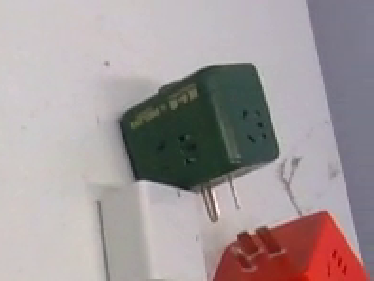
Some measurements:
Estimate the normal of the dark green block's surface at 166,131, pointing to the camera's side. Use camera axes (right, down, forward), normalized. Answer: x=-0.42, y=0.01, z=-0.91
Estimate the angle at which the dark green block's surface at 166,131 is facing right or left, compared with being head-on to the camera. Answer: Left by 26 degrees
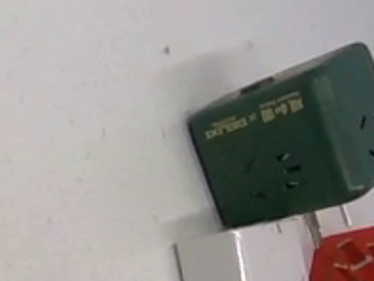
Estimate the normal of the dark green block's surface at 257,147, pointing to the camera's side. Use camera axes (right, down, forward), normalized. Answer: x=-0.40, y=0.23, z=-0.89
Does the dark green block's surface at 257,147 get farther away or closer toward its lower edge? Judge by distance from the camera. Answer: Farther away
